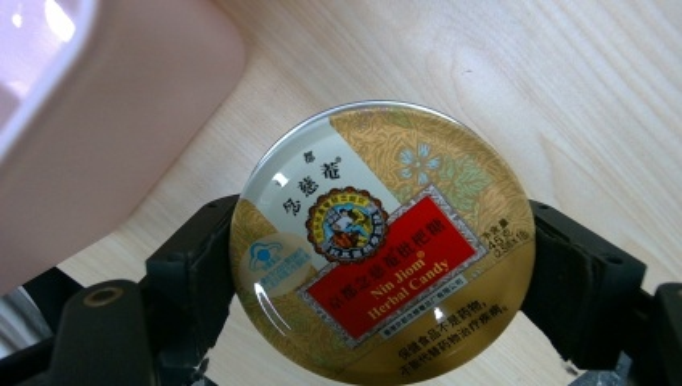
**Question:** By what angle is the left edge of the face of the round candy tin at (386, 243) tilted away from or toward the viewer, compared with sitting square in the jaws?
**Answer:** away by 1 degree

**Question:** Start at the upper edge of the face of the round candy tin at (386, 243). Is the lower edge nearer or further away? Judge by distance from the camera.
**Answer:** further away

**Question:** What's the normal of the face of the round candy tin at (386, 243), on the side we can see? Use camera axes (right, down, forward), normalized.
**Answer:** (-0.02, 0.24, -0.97)

